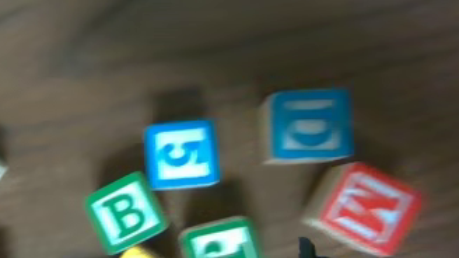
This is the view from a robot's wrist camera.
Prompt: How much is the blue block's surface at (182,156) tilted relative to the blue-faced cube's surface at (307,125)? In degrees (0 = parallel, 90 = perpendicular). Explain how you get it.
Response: Normal (right, down, forward): (0.08, -0.16, -0.98)
Other normal: (0.08, -0.16, -0.98)
Result: 1°

